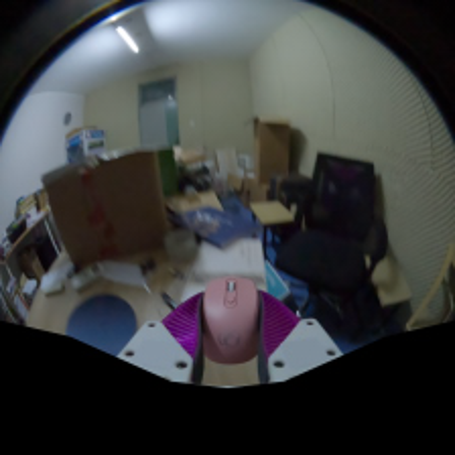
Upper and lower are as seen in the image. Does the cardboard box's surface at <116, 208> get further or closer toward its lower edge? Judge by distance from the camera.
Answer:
further
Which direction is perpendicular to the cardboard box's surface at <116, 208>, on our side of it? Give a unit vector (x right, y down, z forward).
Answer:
[0.34, 0.43, -0.84]
